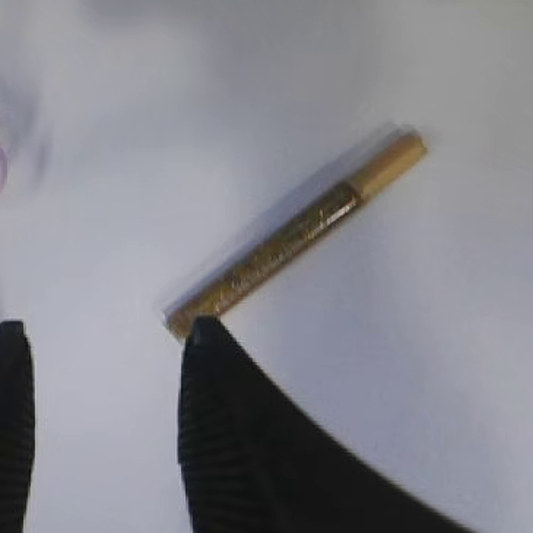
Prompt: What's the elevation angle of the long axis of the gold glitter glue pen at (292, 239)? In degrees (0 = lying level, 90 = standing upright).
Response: 0 deg

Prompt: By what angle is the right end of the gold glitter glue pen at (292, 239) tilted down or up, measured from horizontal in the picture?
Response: up by 37 deg

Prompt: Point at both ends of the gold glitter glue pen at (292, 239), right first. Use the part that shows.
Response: (422, 140) and (172, 332)

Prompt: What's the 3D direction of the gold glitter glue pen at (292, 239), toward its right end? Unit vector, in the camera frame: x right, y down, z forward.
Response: x=0.78, y=-0.62, z=-0.04

